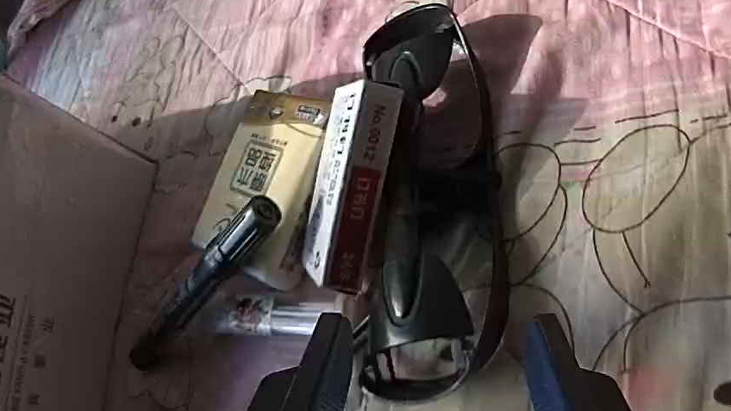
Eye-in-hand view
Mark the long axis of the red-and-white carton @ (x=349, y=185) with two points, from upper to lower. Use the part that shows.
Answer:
(x=369, y=80) and (x=331, y=291)
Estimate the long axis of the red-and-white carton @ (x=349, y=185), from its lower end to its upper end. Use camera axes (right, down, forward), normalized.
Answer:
x=0.18, y=-0.98, z=-0.05
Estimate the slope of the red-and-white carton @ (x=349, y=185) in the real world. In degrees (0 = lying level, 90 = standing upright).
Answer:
16°
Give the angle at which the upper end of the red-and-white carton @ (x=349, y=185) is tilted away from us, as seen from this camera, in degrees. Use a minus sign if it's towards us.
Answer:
-1
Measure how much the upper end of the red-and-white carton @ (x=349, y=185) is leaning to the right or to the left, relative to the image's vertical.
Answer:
Right by 10°
